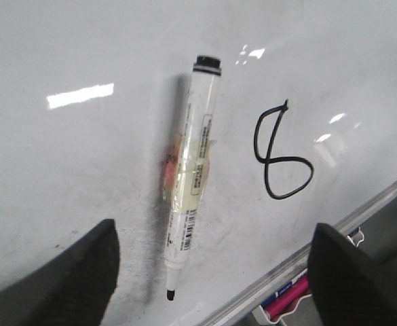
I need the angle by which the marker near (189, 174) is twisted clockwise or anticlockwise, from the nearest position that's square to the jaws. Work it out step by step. Ends: upper (208, 56); lower (169, 300)
Axis, lower to upper (right, down, forward): (0.16, -0.97, -0.19)
Fingers: (0.04, -0.39, 0.92)
Result: Clockwise by 7°.
